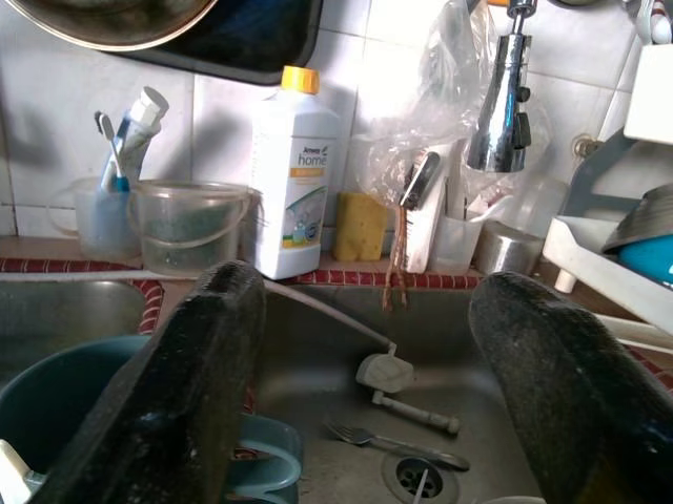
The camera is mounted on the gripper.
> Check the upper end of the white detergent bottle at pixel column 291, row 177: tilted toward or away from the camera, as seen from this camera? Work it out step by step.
Ends: upper column 298, row 67; lower column 284, row 279
Axis, lower to upper (right, down, forward): (0.10, -0.95, -0.31)
Result: toward
